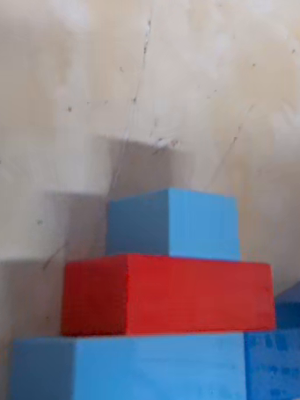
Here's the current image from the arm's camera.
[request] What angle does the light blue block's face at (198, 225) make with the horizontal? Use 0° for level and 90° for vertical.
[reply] 2°
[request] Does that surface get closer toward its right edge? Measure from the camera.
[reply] nope
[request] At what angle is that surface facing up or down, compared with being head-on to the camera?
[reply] 6° up
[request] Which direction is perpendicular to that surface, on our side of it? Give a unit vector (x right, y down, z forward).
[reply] [0.66, -0.09, -0.75]
